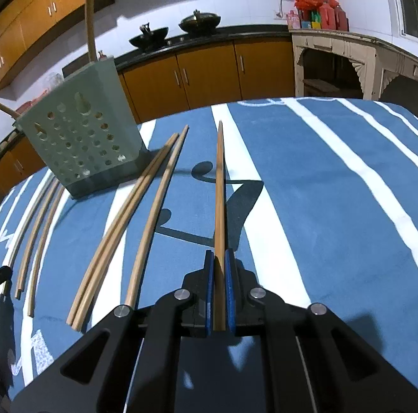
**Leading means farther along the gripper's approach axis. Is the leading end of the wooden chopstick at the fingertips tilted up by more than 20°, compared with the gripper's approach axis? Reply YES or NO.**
YES

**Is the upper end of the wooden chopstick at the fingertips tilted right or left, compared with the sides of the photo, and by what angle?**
0°

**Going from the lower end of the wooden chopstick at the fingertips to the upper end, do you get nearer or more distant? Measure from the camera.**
more distant

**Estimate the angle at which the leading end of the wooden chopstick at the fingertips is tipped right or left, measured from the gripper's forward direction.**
0°

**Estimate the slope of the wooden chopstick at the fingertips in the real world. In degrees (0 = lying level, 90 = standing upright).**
1°

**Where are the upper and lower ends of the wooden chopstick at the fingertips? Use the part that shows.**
(220, 120) and (219, 330)

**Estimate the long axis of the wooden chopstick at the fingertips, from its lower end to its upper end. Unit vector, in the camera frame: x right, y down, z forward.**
[0.04, -0.74, 0.67]

